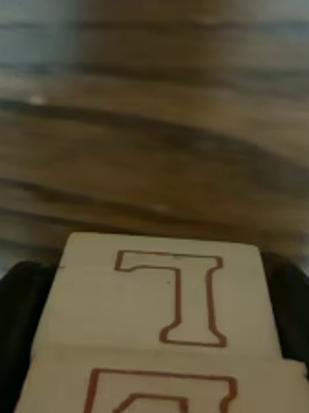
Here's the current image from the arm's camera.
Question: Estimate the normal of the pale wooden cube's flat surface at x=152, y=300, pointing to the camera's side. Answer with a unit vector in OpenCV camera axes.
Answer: [0.06, -0.85, -0.53]

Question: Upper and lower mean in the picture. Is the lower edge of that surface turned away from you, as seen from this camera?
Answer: Nope

